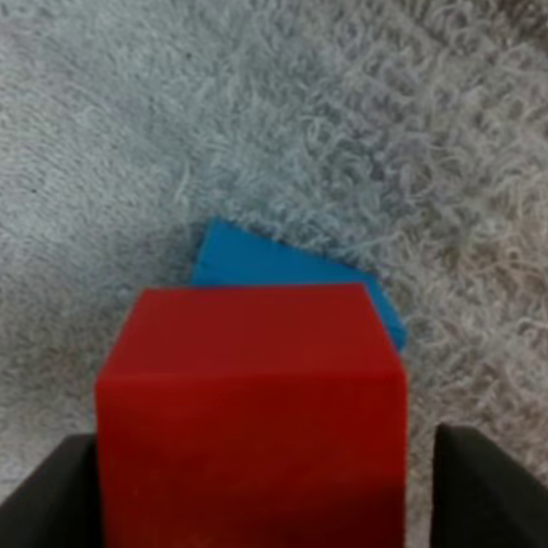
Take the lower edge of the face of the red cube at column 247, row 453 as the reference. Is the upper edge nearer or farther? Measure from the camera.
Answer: Nearer.
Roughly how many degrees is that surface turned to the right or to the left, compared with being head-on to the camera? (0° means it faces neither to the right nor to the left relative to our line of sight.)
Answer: 0°.
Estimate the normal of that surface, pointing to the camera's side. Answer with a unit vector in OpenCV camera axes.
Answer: [0.03, 0.16, -0.99]
